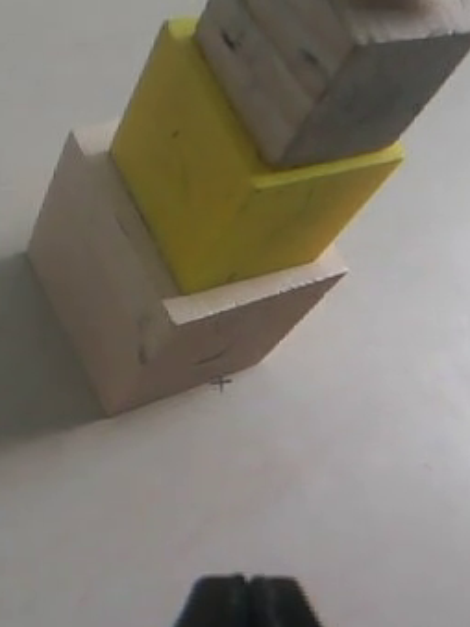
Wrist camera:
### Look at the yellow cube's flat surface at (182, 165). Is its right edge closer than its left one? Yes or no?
Yes

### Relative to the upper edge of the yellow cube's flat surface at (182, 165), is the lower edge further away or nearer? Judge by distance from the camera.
Further away

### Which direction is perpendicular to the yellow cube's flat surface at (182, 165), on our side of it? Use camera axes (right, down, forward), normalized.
(-0.78, 0.23, -0.58)

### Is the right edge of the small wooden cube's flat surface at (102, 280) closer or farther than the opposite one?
Closer

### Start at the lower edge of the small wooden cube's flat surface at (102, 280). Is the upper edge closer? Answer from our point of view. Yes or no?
Yes

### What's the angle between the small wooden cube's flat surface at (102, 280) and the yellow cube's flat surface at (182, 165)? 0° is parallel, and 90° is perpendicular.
1°

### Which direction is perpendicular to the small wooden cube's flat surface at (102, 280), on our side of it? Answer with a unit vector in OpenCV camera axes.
(-0.79, 0.25, -0.56)

